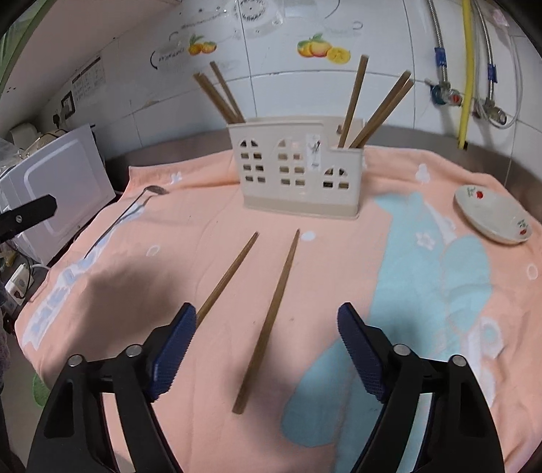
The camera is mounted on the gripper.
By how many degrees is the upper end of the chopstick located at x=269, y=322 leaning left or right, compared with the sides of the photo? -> 19° right
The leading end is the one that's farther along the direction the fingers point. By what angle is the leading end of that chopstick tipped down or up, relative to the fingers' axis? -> 28° up
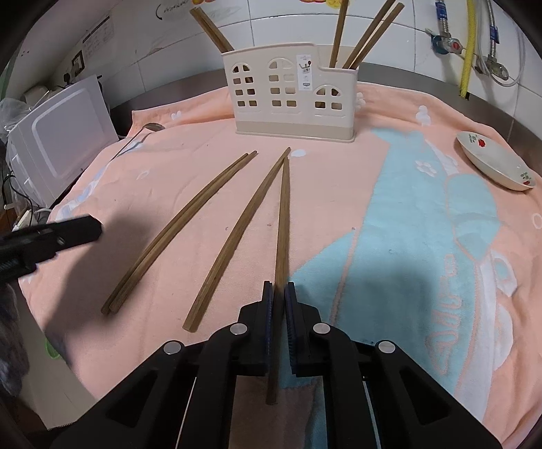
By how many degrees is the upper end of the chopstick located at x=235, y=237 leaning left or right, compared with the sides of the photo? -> 29° right
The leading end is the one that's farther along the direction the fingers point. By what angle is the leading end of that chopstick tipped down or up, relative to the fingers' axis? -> 35° up
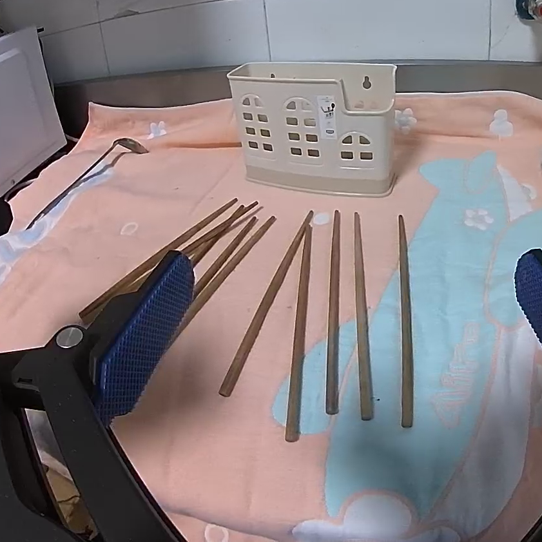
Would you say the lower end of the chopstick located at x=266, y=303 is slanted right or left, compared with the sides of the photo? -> left
